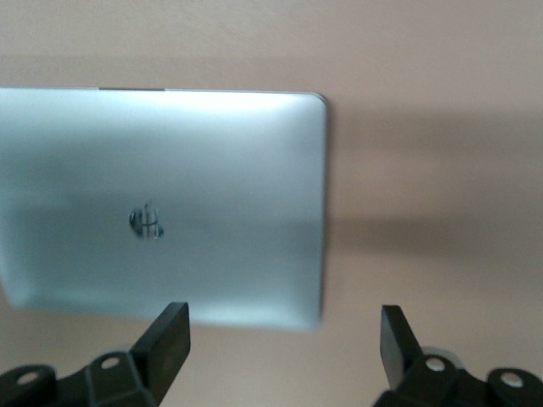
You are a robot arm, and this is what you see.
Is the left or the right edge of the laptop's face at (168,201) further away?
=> Left.
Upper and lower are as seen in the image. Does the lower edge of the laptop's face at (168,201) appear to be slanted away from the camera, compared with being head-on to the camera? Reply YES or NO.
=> YES
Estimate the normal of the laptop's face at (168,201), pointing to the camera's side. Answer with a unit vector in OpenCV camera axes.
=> [-0.18, 0.36, -0.92]
